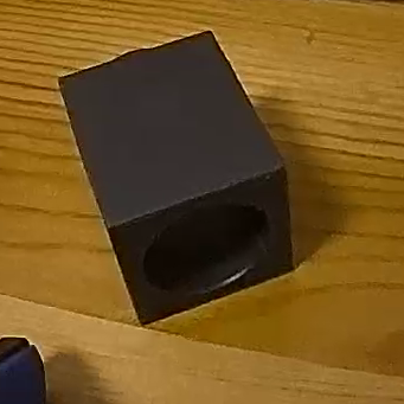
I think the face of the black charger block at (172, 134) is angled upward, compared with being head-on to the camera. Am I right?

yes

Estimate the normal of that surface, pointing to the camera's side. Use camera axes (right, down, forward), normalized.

x=-0.12, y=-0.61, z=-0.78

